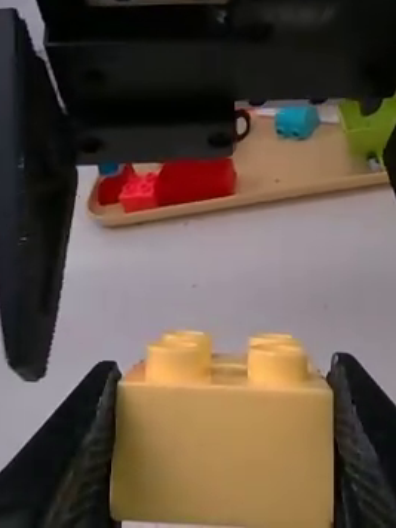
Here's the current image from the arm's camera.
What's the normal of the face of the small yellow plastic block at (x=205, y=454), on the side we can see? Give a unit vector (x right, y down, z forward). (-0.06, -0.02, -1.00)
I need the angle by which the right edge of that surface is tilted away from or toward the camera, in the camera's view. 3 degrees toward.
